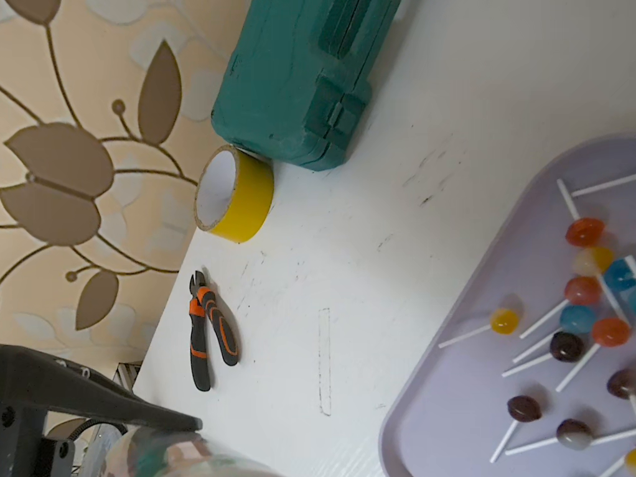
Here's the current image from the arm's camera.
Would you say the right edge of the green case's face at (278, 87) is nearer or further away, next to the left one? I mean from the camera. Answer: nearer
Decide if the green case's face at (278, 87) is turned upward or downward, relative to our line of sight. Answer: up
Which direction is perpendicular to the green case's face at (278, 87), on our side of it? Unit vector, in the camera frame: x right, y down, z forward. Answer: [-0.66, -0.31, -0.68]
